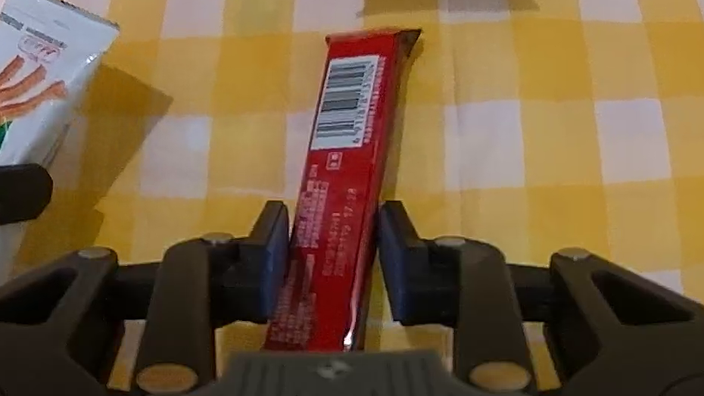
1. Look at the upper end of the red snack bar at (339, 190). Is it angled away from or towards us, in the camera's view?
away from us
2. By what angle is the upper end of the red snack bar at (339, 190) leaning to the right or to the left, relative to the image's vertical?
9° to the right
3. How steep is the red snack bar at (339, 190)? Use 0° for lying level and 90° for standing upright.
8°
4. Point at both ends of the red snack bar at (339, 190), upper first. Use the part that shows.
(366, 22) and (311, 356)
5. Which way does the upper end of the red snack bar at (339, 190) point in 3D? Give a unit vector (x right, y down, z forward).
(0.14, -0.93, 0.33)
